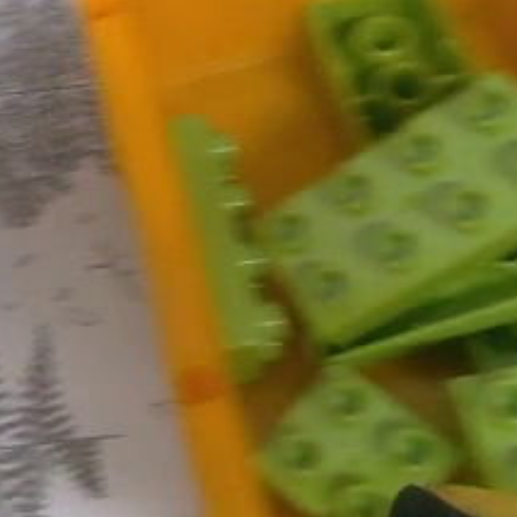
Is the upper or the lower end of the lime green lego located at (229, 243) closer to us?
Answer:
Lower
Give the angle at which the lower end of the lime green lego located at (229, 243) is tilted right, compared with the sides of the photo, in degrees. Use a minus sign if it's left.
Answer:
14
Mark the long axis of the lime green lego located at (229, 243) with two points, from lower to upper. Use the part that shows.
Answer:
(263, 377) and (196, 113)
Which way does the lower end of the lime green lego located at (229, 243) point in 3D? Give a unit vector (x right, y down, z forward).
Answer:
[0.22, 0.91, -0.35]
